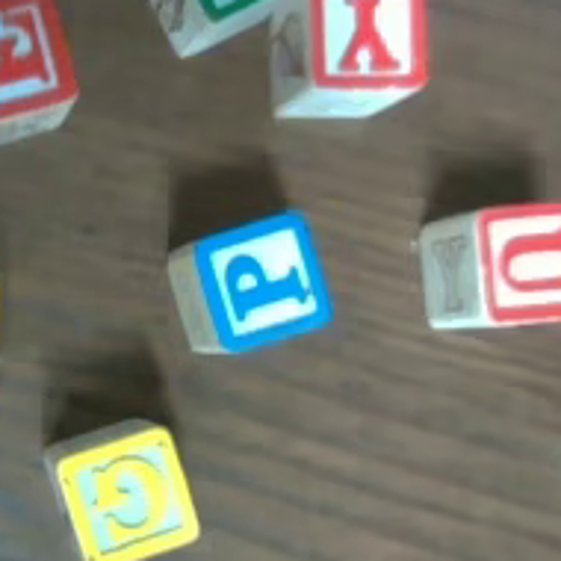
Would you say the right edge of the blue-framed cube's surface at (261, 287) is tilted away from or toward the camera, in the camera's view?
away

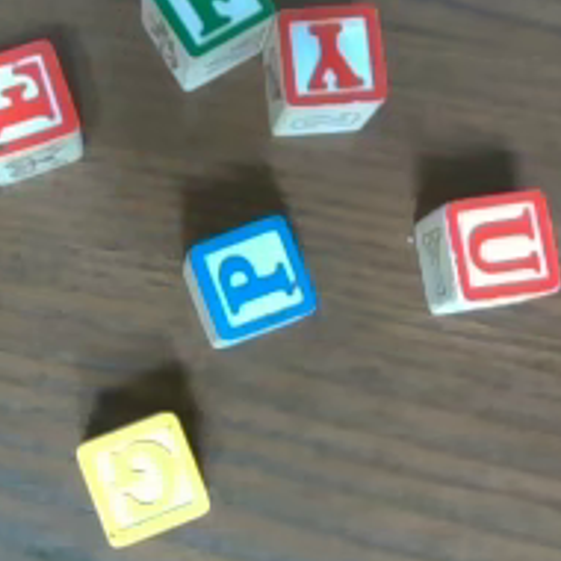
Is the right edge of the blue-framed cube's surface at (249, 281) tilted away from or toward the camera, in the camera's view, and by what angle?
7 degrees away

